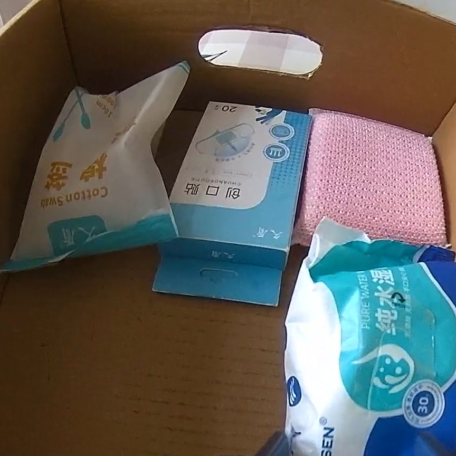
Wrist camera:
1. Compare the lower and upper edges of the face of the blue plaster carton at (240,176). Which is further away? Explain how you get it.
Normal (right, down, forward): x=-0.02, y=-0.54, z=-0.84
Result: Upper
